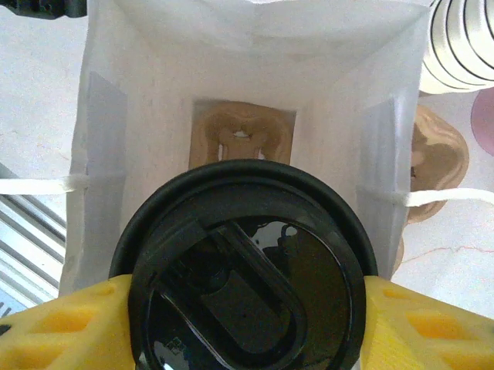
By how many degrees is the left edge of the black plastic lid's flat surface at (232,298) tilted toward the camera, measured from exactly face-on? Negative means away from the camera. 3
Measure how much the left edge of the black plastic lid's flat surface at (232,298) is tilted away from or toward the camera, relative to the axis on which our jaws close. 5° toward the camera.
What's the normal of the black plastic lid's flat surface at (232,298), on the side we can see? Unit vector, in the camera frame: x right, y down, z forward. [0.09, 0.01, -1.00]
